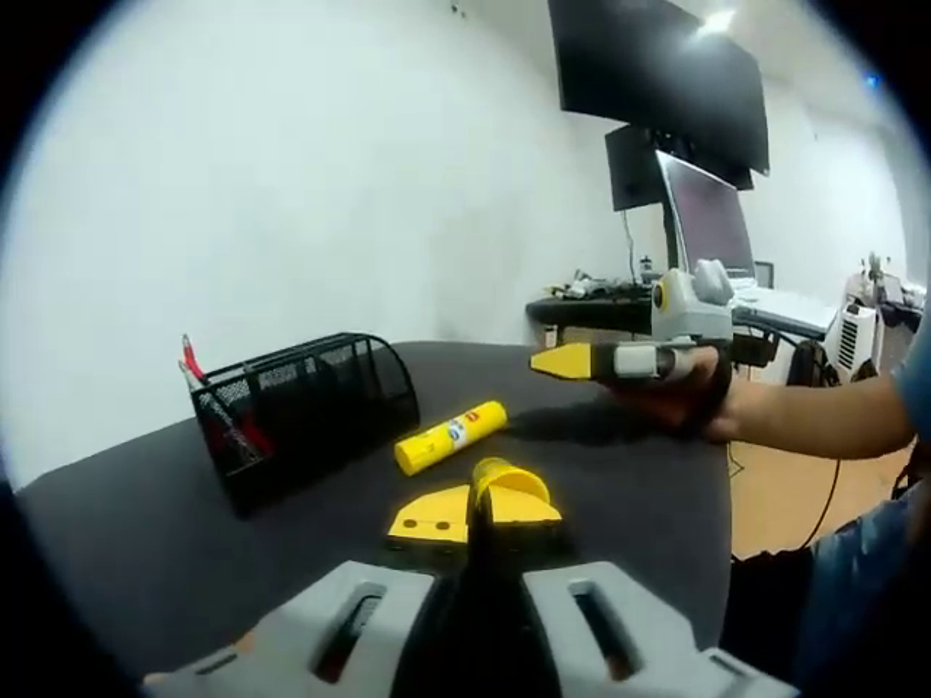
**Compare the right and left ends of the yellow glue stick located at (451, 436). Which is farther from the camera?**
The right end.

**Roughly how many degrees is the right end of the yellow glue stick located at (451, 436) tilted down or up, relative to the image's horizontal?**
26° up.

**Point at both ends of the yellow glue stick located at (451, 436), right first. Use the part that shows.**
(504, 410) and (397, 461)

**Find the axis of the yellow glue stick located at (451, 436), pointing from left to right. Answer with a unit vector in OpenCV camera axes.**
[0.77, -0.24, 0.59]

